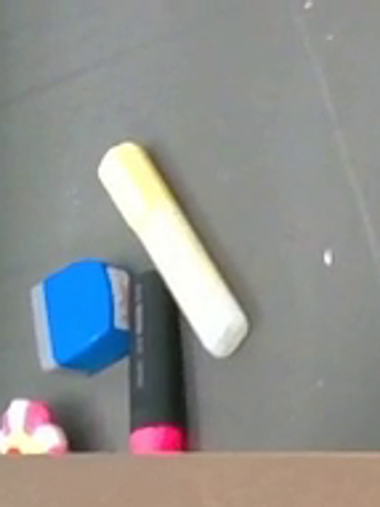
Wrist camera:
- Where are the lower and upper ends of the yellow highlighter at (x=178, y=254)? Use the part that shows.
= (x=237, y=350) and (x=113, y=147)
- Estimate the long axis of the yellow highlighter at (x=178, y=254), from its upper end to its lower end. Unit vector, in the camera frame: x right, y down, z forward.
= (0.36, 0.66, -0.66)
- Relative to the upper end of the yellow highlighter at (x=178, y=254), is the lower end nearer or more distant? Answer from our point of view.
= nearer
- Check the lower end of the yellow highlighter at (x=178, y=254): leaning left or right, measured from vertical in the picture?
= right
